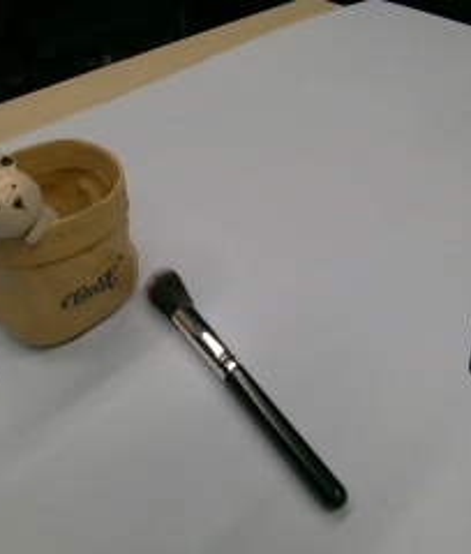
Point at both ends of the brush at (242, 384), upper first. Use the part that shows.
(152, 276) and (343, 505)
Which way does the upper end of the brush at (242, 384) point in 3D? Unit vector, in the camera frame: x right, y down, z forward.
x=-0.59, y=-0.60, z=0.54
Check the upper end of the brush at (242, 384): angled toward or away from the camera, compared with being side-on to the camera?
Away
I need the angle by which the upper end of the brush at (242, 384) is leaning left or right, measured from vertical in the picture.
40 degrees left
